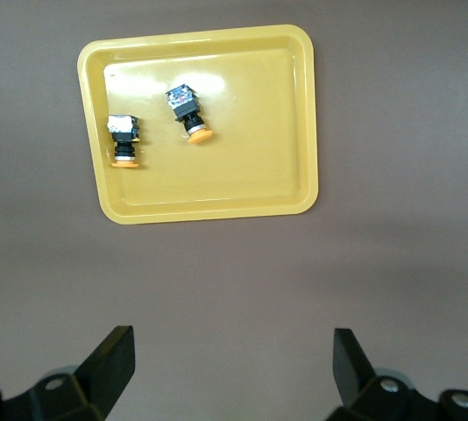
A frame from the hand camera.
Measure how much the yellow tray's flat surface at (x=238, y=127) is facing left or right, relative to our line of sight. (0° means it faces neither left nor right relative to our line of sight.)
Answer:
Left by 5 deg.
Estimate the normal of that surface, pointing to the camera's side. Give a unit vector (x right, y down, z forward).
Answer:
x=-0.10, y=0.21, z=-0.97
